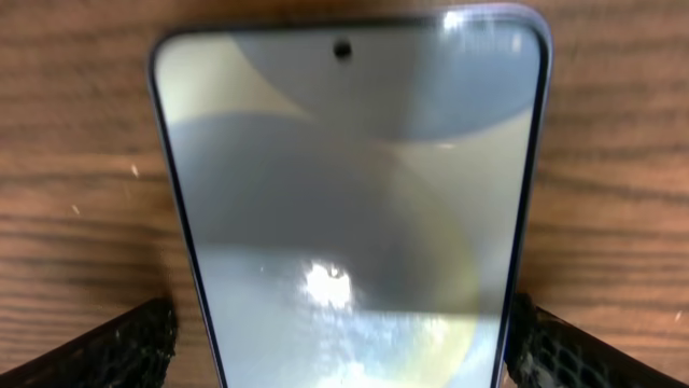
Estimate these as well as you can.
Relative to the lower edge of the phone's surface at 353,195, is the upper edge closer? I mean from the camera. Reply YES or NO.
YES
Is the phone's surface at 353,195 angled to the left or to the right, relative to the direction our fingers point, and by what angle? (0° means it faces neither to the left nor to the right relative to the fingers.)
0°
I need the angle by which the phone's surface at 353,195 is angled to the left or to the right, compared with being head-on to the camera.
To the right by 1°
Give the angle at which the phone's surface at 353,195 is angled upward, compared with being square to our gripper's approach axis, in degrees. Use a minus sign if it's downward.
4
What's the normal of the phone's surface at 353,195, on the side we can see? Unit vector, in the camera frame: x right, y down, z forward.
(0.00, 0.38, -0.93)
